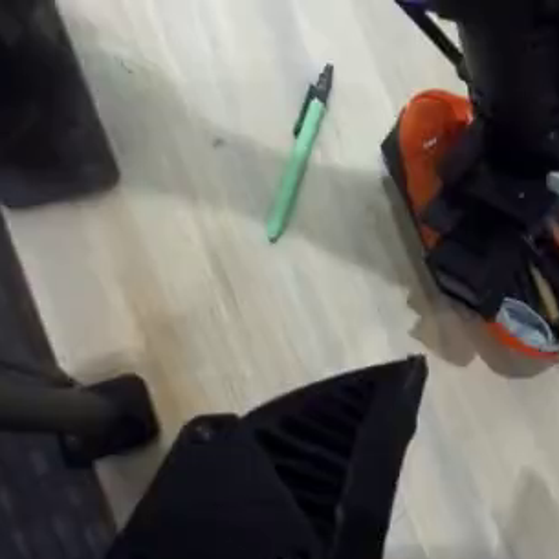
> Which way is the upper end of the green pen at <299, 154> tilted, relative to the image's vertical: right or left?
right
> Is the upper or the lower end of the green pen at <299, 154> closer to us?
lower
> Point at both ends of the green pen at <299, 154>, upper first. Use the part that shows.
<327, 63> and <272, 242>
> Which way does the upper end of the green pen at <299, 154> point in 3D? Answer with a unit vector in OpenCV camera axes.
x=0.27, y=-0.93, z=0.23
